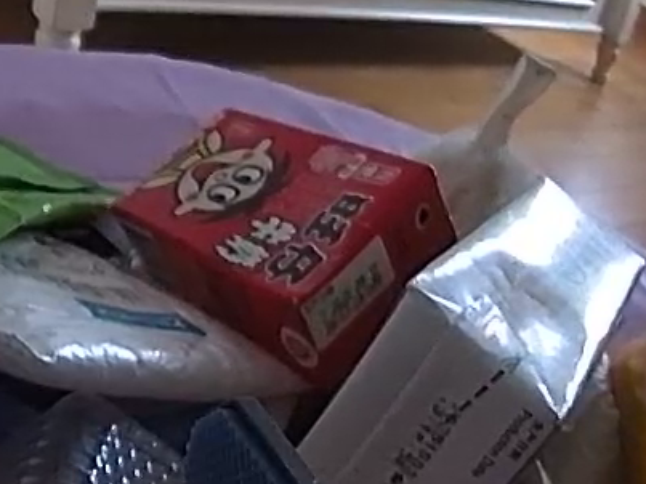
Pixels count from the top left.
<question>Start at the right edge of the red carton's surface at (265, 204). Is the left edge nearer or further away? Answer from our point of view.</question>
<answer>Further away.</answer>
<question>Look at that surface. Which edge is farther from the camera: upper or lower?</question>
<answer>The upper edge.</answer>
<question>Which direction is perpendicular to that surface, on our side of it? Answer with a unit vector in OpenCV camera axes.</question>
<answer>[-0.22, -0.76, -0.61]</answer>
